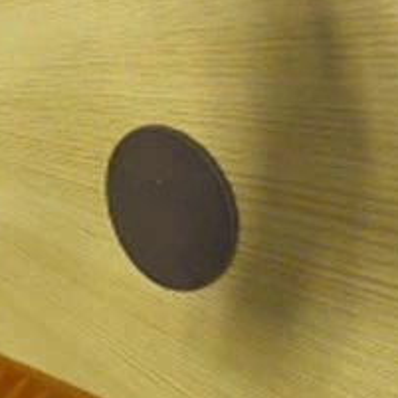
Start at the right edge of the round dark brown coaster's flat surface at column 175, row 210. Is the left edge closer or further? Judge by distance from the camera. further
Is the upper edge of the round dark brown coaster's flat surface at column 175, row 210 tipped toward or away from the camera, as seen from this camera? toward
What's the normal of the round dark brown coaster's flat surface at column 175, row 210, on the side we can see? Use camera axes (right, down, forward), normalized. (-0.63, 0.30, -0.71)
